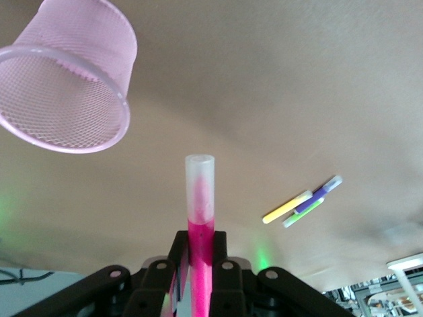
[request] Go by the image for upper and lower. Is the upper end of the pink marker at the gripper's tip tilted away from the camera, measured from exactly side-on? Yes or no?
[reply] No
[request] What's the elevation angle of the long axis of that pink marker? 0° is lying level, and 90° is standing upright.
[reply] 36 deg
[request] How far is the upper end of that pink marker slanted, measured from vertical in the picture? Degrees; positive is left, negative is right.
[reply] 1
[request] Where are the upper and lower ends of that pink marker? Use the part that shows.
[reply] x=199, y=154 and x=202, y=316
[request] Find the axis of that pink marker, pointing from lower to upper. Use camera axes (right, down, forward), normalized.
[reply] [0.00, -0.96, -0.27]
